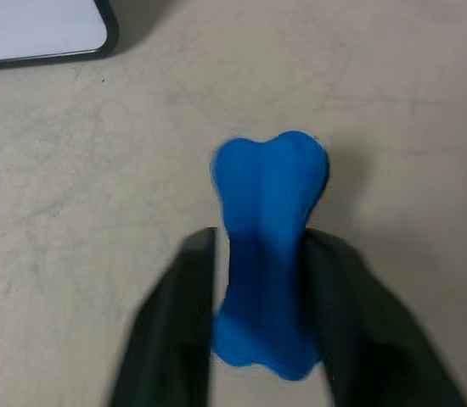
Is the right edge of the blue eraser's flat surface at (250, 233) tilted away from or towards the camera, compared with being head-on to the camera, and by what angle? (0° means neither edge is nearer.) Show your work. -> Normal (right, down, forward): [-0.29, -0.15, -0.94]
Result: Towards by 14 deg
